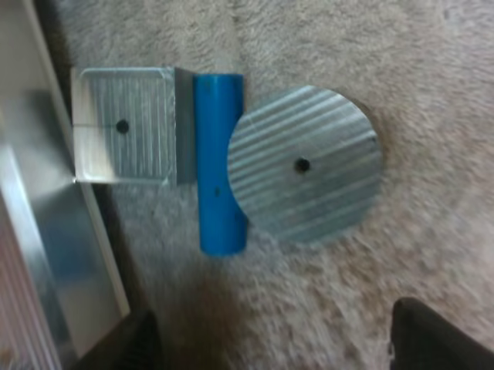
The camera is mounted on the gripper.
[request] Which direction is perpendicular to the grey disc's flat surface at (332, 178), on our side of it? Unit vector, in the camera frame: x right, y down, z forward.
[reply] x=-0.31, y=0.15, z=-0.94
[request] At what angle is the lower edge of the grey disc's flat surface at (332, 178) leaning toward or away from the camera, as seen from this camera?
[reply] away by 8 deg
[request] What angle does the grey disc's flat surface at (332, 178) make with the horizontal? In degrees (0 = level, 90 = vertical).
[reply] 1 deg
